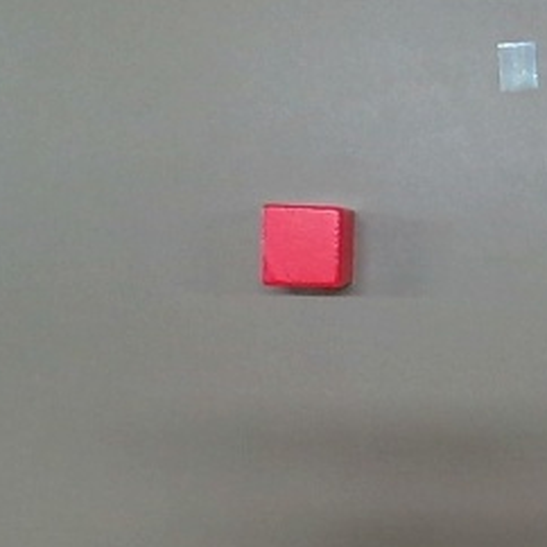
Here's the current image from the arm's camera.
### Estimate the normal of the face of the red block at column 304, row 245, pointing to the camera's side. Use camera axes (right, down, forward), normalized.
x=-0.26, y=0.05, z=-0.96

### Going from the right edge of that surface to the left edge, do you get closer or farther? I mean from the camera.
Farther

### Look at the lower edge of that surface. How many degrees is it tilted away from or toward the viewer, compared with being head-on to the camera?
1 degree away from the viewer

